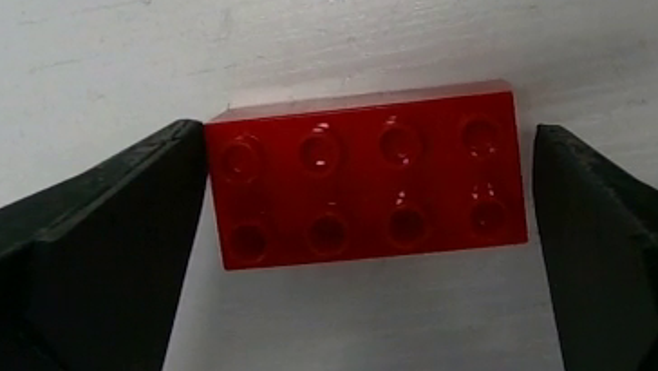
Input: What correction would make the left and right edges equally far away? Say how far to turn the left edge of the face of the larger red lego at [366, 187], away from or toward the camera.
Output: turn it 6° toward the camera
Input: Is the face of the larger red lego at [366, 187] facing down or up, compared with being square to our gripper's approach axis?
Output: up
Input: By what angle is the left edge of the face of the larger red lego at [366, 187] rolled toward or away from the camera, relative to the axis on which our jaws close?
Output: 3° away
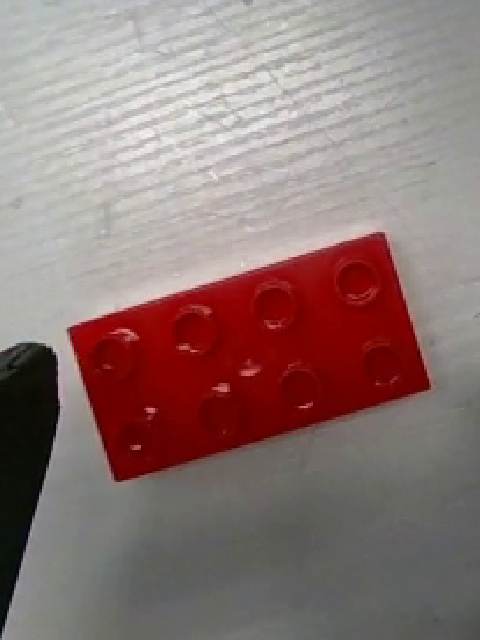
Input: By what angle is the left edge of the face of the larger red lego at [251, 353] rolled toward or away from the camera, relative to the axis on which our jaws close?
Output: 3° away
